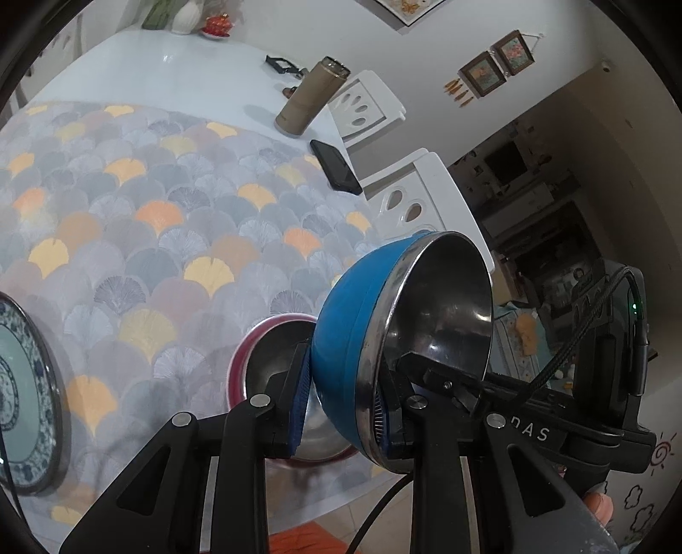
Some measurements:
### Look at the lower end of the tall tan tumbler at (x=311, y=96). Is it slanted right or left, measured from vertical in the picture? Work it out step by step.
Ends: lower (x=285, y=132); upper (x=339, y=62)
Result: left

